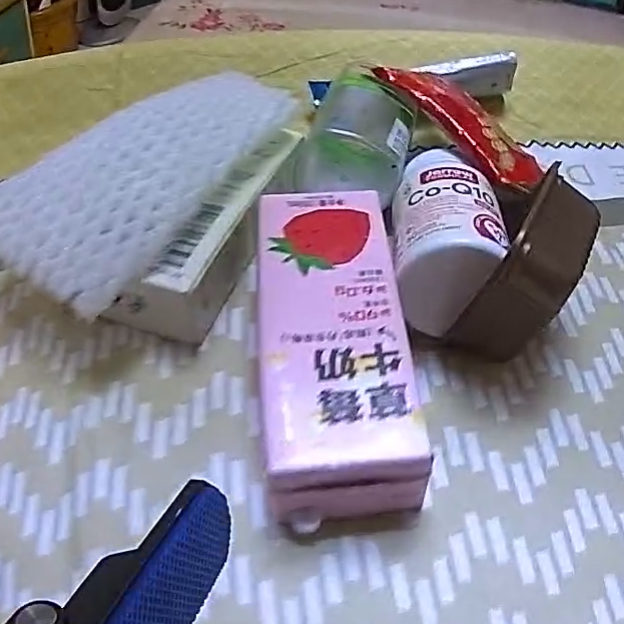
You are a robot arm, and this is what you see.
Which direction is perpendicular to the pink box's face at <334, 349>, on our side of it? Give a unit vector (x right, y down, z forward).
x=-0.04, y=-0.63, z=-0.77
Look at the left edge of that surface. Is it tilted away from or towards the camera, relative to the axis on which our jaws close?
towards the camera
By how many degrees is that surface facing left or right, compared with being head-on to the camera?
left by 1°
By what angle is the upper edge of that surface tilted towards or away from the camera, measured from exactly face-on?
away from the camera by 36°
